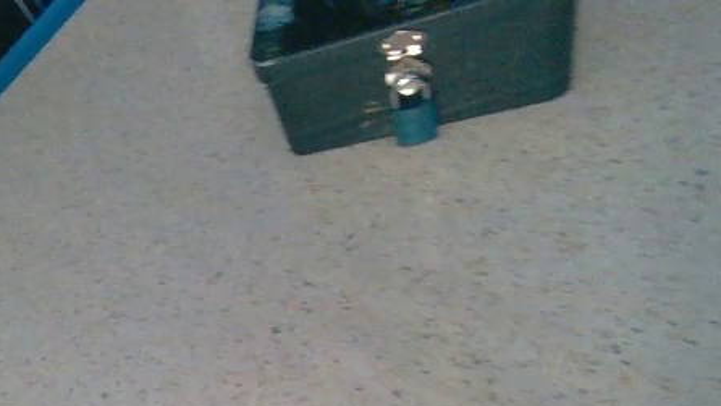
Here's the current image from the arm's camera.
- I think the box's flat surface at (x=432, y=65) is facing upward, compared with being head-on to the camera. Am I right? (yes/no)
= no
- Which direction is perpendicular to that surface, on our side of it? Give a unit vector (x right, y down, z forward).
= x=0.00, y=0.76, z=-0.65
